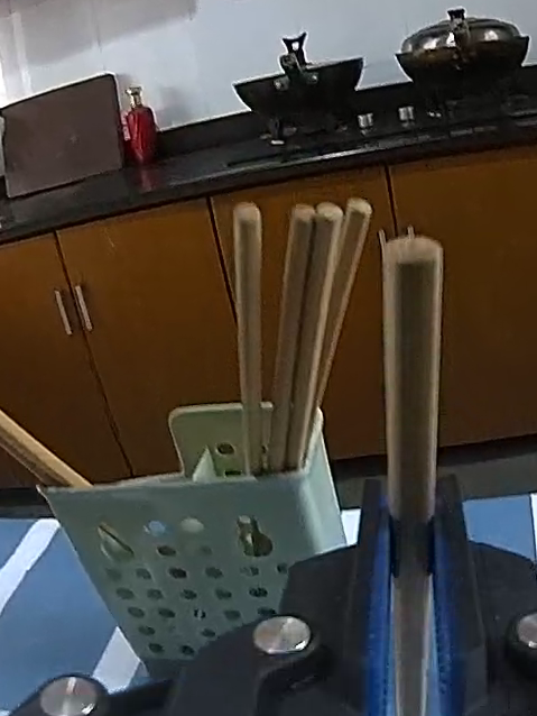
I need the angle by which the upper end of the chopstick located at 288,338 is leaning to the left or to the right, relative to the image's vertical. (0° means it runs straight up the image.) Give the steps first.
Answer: Ends: upper 305,205; lower 274,471
Result: 7° right.
